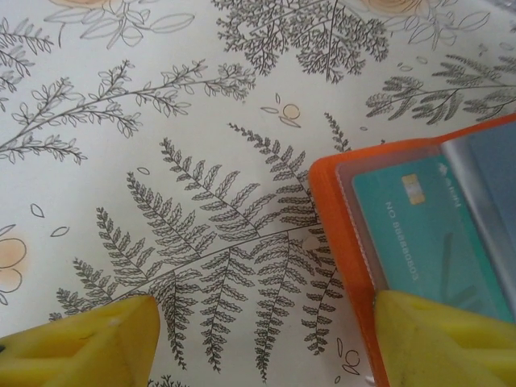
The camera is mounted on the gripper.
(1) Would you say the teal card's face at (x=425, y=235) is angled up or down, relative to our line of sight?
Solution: Up.
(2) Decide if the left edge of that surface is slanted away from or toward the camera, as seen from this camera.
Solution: Toward.
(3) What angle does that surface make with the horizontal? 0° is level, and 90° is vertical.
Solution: 7°.
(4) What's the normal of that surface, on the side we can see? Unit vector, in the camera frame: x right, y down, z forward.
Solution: (0.21, -0.23, -0.95)
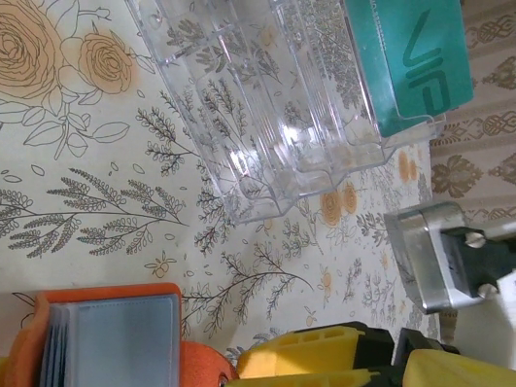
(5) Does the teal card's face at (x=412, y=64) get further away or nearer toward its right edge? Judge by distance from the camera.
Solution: Further away.
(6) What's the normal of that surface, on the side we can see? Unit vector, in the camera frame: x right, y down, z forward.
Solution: (0.14, 0.29, -0.95)
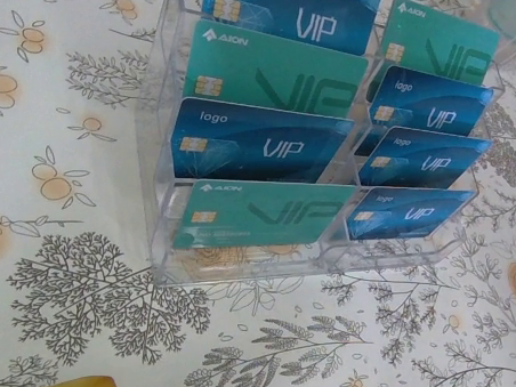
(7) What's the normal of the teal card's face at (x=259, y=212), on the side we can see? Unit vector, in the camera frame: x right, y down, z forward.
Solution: (0.24, 0.78, -0.58)
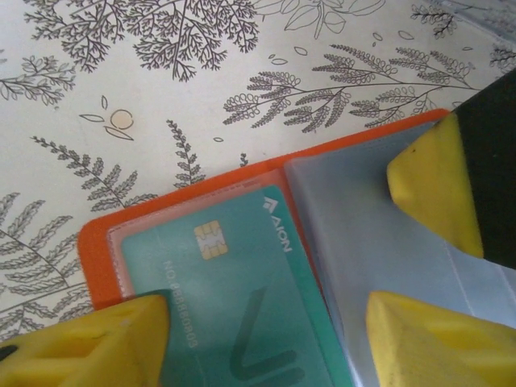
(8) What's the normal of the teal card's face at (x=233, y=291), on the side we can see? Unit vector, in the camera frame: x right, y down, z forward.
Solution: (0.08, -0.17, -0.98)
